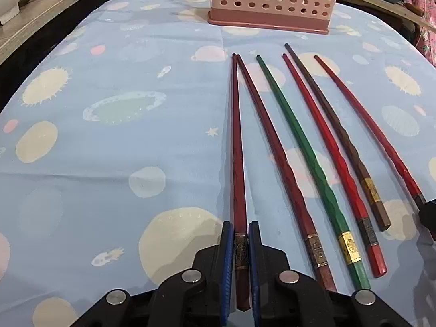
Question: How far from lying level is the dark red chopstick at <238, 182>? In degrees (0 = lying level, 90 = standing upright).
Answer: 3 degrees

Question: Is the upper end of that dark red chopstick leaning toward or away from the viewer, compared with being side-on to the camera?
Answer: away from the viewer

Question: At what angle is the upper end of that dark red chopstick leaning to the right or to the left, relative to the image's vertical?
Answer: to the left by 2 degrees

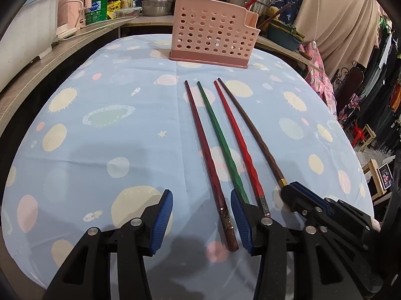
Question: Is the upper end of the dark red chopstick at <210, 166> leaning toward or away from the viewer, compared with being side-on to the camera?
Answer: away from the viewer

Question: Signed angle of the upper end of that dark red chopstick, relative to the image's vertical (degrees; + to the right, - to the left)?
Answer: -16

